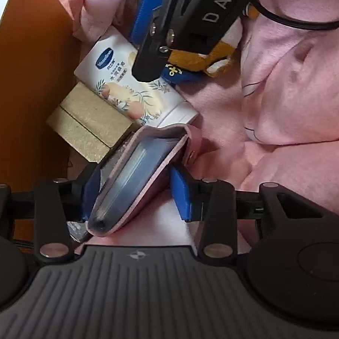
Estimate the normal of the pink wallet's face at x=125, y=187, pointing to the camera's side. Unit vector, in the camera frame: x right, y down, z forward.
[-0.10, 0.14, -0.99]
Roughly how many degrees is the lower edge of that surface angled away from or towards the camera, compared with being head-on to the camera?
12 degrees away.
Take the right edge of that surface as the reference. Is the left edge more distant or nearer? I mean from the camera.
More distant.
